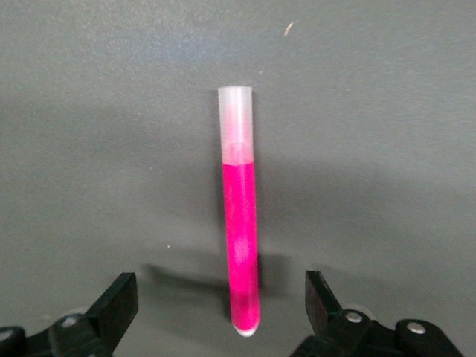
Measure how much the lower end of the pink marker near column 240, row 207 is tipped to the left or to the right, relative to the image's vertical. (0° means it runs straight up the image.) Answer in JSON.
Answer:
{"direction": "right", "degrees": 3}
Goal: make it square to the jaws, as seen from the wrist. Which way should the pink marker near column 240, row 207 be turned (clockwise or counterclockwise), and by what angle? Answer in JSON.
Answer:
{"turn": "CW", "degrees": 1}
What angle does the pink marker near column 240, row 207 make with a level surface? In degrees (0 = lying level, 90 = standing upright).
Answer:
4°
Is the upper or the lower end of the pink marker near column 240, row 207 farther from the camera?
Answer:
the lower end
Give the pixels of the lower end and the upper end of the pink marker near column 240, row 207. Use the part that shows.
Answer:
column 246, row 336 and column 234, row 86
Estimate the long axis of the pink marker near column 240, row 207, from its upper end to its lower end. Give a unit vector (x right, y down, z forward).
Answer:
x=0.05, y=0.98, z=0.17
